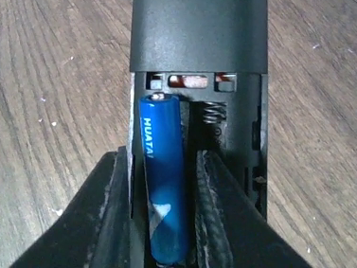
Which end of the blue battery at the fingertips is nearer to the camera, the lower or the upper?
The upper end.
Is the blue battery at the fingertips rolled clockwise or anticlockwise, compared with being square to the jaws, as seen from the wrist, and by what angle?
Anticlockwise by 6°.
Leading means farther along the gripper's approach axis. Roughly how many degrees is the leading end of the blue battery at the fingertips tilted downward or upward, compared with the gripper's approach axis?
Upward by 67°.
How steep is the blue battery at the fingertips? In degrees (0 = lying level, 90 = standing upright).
31°.
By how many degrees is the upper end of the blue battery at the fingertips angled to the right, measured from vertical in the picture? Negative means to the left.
-5
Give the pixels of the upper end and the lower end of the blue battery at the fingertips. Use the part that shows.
<157, 93> and <173, 264>
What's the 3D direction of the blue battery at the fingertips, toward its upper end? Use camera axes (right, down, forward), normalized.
x=-0.09, y=-0.96, z=-0.27
